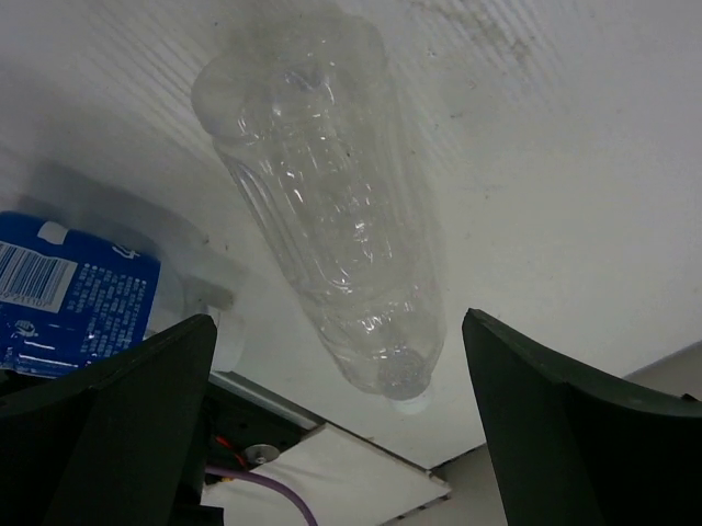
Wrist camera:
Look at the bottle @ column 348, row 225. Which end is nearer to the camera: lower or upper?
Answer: Upper.
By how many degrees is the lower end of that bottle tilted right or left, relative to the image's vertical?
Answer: Right by 16°.
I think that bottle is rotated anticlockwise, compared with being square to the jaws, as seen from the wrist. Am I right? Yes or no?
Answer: Yes.
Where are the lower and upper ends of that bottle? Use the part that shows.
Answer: column 402, row 415 and column 288, row 20
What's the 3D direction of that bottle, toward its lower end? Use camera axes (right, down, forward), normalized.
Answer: (0.22, 0.73, 0.64)
